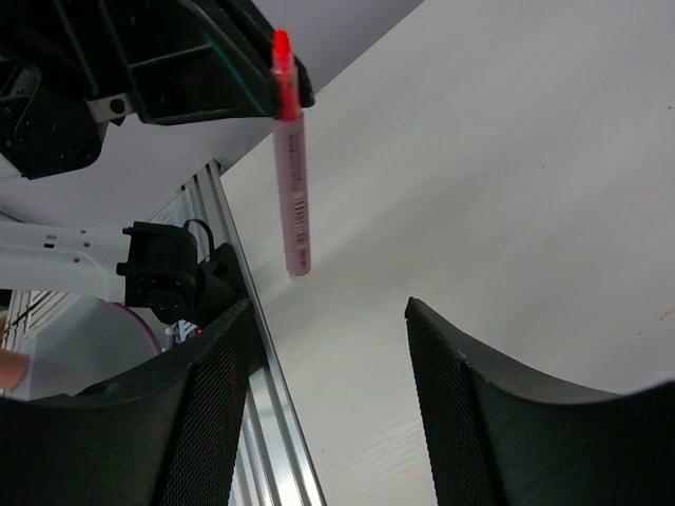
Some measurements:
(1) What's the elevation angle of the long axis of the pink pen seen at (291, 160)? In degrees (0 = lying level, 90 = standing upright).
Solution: 55 degrees.
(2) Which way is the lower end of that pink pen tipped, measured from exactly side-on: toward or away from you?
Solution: Away.
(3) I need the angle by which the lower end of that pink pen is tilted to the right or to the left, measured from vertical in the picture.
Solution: Right by 4 degrees.
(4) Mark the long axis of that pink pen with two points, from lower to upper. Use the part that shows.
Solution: (298, 275) and (283, 29)
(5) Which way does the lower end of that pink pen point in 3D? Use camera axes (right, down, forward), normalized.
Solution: [-0.02, 0.72, 0.69]
